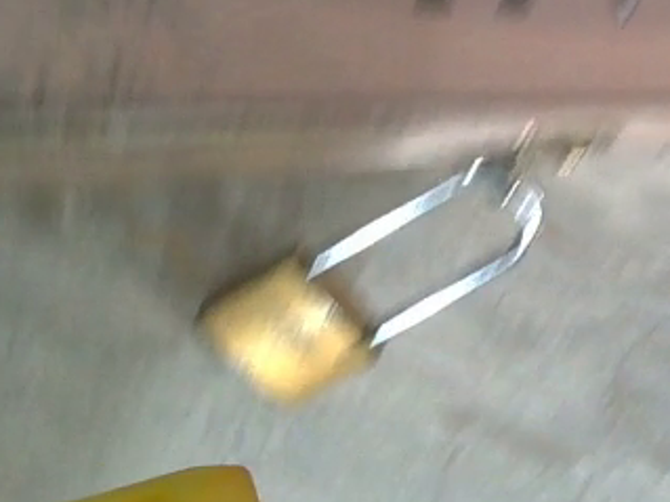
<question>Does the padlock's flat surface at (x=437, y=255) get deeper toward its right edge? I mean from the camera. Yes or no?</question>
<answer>Yes.</answer>
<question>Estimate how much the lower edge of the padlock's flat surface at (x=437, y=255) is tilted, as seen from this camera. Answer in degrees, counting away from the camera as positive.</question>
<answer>-3</answer>
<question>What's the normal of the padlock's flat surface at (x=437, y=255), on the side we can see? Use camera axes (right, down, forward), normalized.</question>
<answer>[0.35, -0.05, -0.93]</answer>
